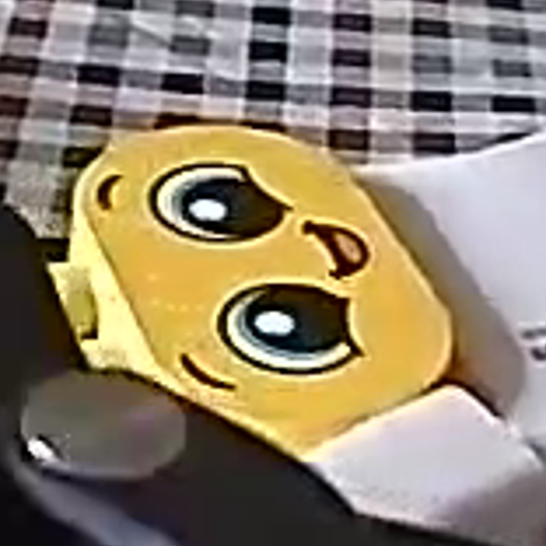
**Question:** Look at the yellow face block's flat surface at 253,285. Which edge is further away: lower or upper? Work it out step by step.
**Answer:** Normal (right, down, forward): [0.13, -0.80, -0.59]
Result: upper

